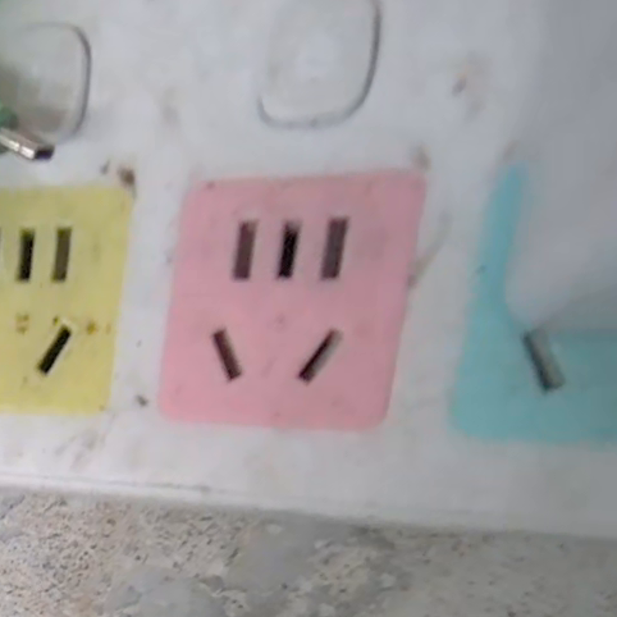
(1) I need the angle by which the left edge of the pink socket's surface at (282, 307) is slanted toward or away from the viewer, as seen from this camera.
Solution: 4 degrees away
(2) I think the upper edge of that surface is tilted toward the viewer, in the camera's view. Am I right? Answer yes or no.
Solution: no
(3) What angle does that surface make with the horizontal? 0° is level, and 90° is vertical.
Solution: 1 degree
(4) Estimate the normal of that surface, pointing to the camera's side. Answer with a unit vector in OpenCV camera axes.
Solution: [-0.04, -0.20, -0.98]
